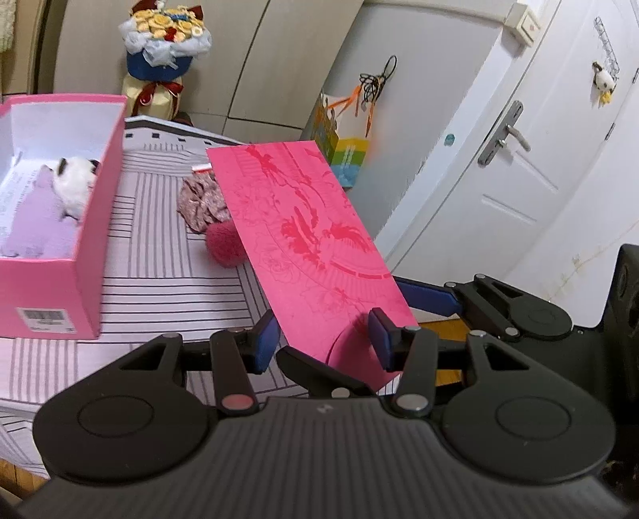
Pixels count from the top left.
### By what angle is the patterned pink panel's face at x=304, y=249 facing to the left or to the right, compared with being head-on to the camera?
Right by 24 degrees

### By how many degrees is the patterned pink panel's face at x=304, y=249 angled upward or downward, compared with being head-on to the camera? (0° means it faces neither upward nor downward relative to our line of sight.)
Up by 30 degrees

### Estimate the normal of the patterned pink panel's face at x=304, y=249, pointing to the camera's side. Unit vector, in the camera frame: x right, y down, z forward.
(0.40, -0.44, -0.80)

